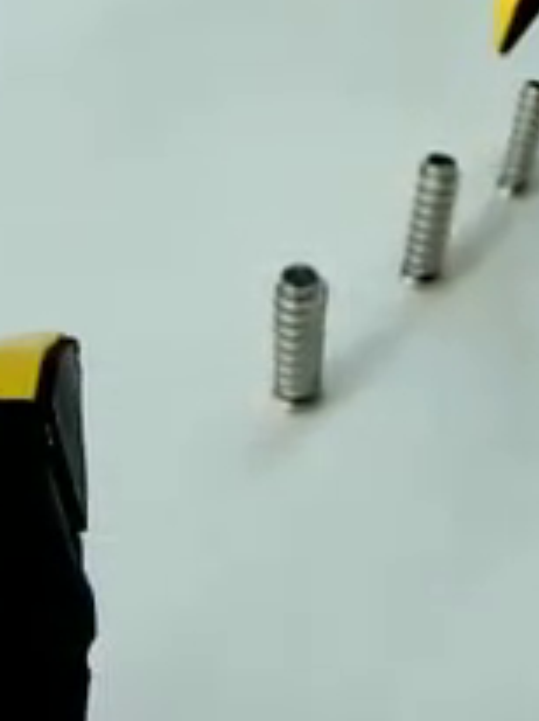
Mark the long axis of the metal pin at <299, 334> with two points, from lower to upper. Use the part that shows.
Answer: <296, 404> and <303, 263>
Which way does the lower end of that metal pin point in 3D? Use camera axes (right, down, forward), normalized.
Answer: [-0.02, 0.65, 0.76]
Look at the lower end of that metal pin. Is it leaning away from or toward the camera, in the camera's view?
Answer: Away from the camera.
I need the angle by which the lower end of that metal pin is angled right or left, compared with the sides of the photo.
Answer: Left by 3 degrees.
